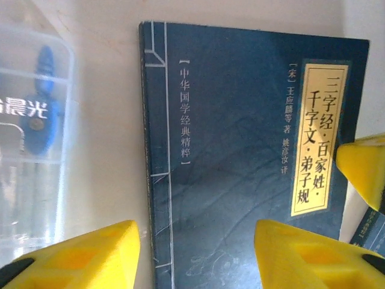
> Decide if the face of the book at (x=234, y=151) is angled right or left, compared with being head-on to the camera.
right
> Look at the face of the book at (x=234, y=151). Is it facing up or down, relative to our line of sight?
down
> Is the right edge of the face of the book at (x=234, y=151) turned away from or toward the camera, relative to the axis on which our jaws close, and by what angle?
20° away
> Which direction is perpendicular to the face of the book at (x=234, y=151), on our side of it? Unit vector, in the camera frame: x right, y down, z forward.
(0.33, 0.23, -0.92)
